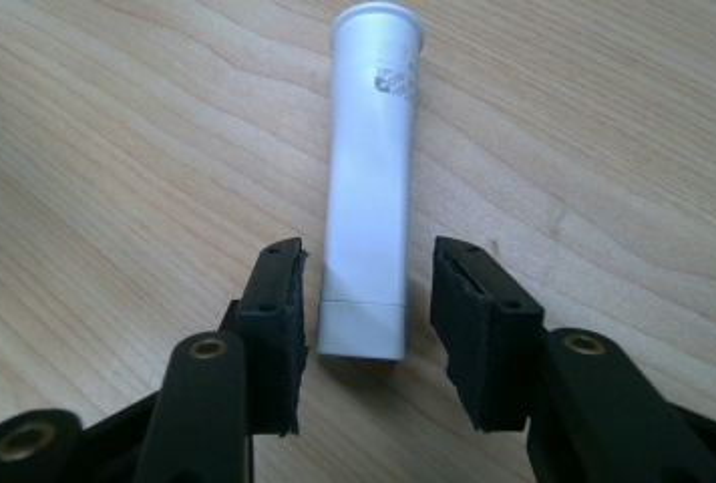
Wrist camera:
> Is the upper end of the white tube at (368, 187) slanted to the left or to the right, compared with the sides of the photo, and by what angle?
to the right by 4 degrees
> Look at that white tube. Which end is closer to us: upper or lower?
the lower end
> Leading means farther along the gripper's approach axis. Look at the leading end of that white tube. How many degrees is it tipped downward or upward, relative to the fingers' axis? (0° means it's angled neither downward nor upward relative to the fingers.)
upward by 59 degrees
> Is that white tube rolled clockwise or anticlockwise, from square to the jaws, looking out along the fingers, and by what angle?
clockwise by 5 degrees
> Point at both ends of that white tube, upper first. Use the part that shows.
(380, 2) and (356, 356)
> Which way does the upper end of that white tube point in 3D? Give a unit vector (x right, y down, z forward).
(0.07, -0.97, 0.23)
